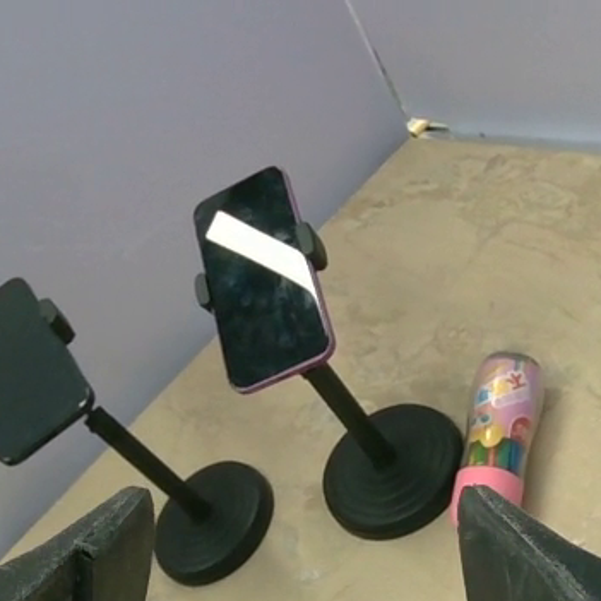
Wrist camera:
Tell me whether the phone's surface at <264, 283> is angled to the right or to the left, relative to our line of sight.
left

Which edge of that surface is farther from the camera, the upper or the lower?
upper

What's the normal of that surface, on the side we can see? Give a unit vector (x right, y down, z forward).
x=-0.42, y=-0.39, z=-0.82

